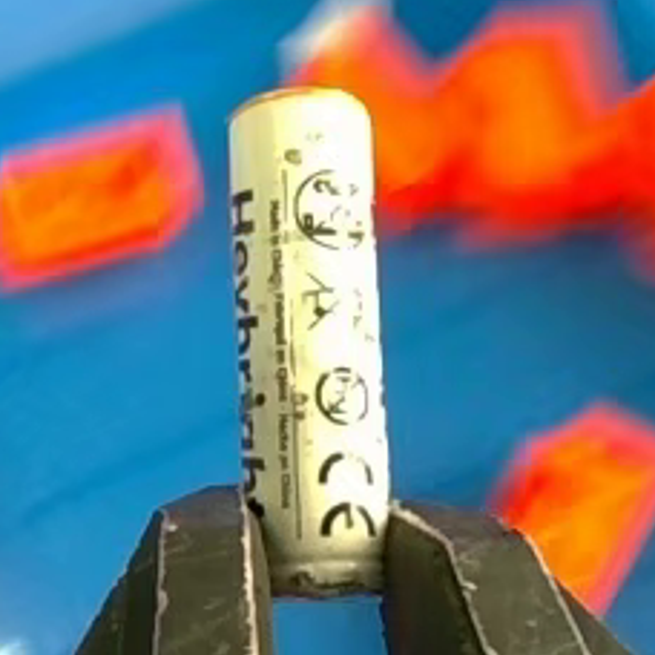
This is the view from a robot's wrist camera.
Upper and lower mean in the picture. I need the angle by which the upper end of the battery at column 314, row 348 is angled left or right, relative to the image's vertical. 3° left
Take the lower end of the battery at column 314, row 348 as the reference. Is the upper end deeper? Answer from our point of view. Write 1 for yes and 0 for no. 1
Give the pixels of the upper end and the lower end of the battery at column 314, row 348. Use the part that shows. column 301, row 88 and column 325, row 596
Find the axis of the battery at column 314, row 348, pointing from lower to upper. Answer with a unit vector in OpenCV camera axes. [-0.05, -0.95, 0.31]
